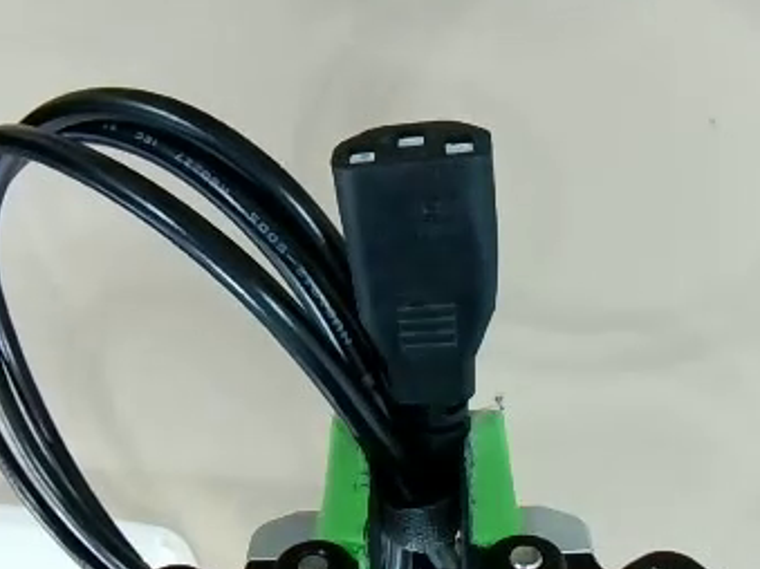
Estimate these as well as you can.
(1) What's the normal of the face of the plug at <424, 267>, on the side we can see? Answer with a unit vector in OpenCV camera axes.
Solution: (-0.06, 0.48, -0.87)
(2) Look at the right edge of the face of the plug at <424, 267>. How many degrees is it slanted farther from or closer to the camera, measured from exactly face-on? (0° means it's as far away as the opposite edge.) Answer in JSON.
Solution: {"direction": "closer", "degrees": 1}
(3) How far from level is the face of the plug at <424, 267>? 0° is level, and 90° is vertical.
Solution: 9°
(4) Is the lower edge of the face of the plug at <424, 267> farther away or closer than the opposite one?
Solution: Farther away
